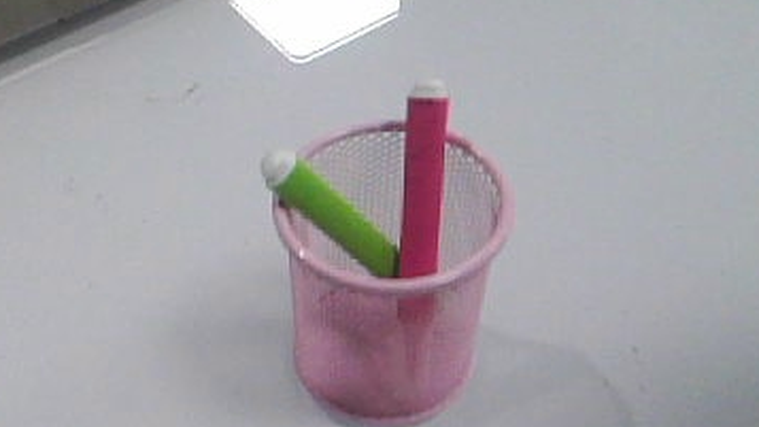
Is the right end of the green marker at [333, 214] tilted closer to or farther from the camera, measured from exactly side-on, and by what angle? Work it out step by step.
Ends: right [399, 271]; left [266, 156]
Axis, left to right (right, down, forward): (0.54, 0.48, 0.69)
Result: Farther from the camera by 42°
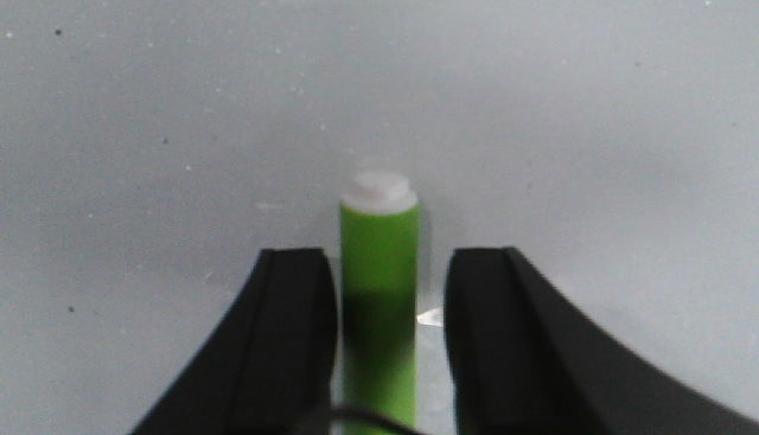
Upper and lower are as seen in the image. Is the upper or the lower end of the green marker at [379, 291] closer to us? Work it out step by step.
Ends: upper [381, 172]; lower [377, 424]
Axis, lower to upper (right, down, forward): (0.01, -0.97, -0.26)
Result: The upper end
